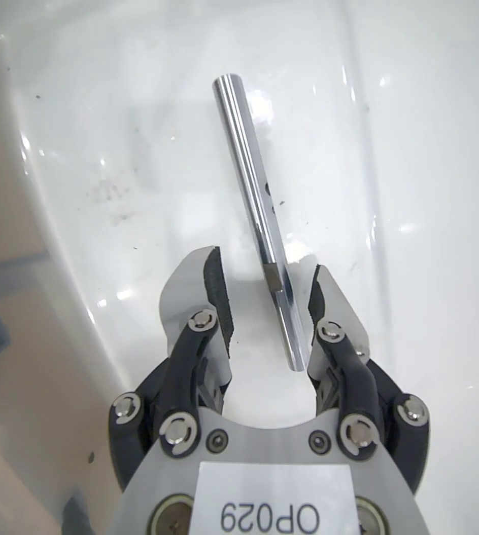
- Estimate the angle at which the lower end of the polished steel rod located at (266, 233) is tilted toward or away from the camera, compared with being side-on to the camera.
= 7° away from the camera
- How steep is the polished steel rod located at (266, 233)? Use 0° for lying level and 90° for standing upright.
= 0°
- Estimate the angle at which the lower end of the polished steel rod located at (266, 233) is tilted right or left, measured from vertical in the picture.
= 15° right
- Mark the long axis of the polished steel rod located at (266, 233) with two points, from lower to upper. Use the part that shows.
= (302, 370) and (224, 74)
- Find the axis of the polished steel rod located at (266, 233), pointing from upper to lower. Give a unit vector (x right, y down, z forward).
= (0.28, 0.94, 0.19)
